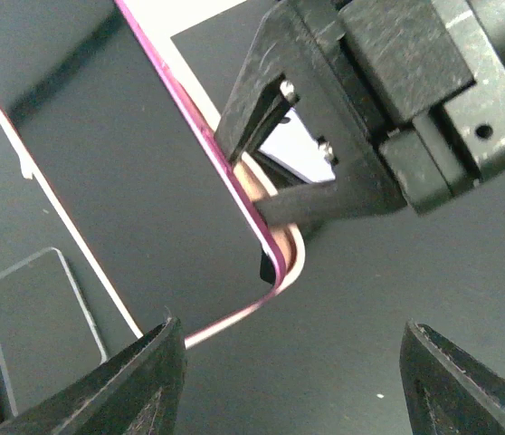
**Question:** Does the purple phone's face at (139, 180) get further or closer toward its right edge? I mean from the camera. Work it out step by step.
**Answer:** Normal (right, down, forward): x=-0.34, y=0.11, z=-0.93
Result: closer

